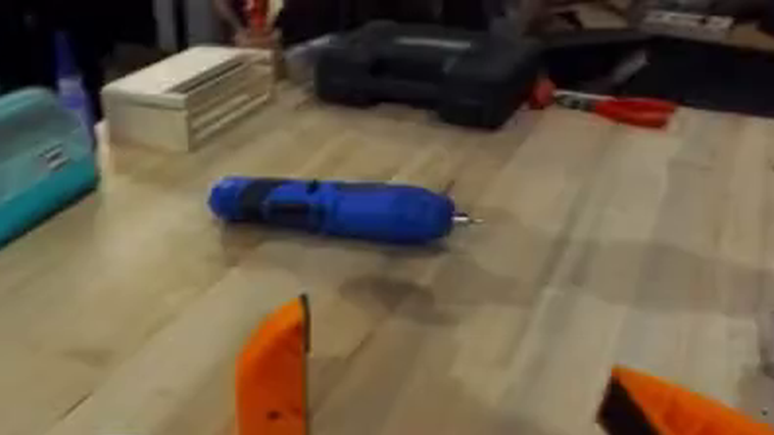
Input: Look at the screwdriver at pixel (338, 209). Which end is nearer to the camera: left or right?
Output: Right
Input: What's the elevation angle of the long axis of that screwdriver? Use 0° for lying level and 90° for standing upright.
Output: 2°
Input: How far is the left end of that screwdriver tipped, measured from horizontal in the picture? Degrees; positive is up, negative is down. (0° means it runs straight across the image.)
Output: 5
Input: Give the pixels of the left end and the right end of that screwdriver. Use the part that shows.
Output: (208, 197) and (471, 221)
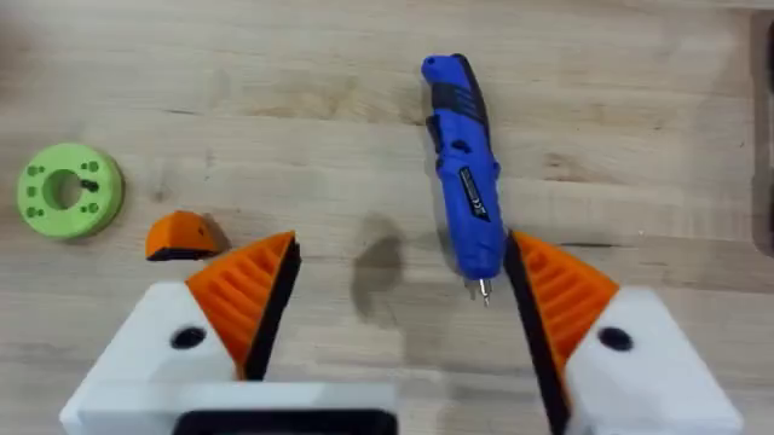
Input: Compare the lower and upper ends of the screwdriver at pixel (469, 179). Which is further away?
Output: Upper
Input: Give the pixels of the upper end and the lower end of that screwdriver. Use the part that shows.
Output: (449, 51) and (488, 305)
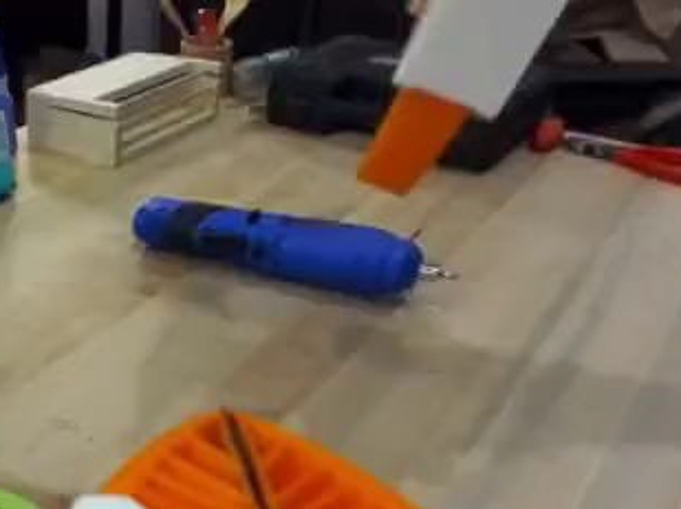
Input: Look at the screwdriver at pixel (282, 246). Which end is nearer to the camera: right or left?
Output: Right
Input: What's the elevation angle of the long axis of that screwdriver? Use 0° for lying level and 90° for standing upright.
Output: 2°
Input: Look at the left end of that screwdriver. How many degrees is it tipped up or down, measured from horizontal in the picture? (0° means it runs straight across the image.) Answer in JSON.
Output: {"direction": "up", "degrees": 11}
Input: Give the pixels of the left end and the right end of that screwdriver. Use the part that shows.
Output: (134, 217) and (445, 278)
